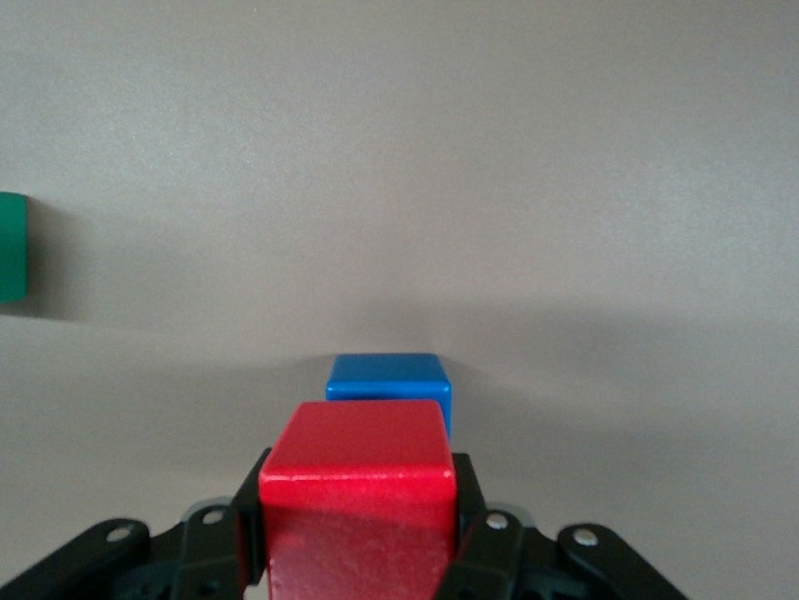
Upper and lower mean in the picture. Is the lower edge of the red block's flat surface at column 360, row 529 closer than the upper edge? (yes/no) No.
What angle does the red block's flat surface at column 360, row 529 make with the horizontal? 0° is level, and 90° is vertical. 1 deg.
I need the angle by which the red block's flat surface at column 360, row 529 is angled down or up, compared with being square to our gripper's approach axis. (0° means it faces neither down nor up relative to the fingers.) 0 deg.
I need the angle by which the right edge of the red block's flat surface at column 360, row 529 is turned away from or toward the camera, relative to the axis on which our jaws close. 1 deg away.
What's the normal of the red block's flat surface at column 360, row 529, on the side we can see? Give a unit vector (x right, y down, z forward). [0.01, 0.12, -0.99]
